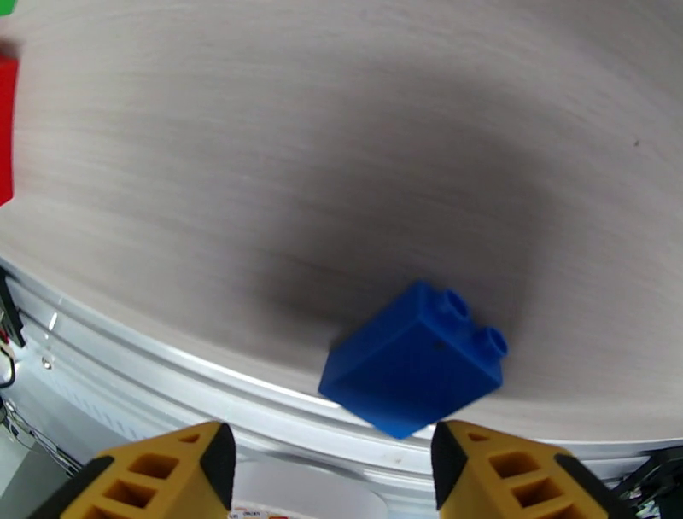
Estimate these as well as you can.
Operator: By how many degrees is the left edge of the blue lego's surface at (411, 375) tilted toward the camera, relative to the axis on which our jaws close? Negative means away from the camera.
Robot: -12
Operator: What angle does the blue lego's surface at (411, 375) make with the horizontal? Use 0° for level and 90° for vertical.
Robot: 2°
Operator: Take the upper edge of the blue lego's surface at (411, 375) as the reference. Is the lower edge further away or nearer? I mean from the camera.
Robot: Further away
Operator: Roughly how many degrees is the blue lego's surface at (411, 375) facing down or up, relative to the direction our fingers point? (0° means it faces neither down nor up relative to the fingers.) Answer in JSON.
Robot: {"direction": "down", "degrees": 2}
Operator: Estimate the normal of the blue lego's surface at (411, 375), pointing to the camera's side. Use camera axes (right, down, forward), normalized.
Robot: (-0.21, 0.47, -0.86)
